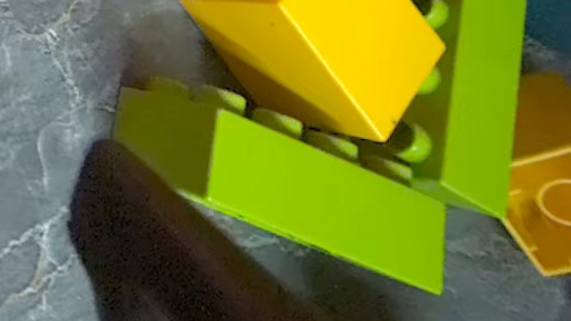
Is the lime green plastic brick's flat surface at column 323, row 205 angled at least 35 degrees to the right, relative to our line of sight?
yes
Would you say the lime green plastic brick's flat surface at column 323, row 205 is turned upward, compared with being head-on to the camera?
no
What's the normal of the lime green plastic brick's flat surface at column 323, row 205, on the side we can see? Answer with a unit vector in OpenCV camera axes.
x=0.73, y=0.12, z=-0.68
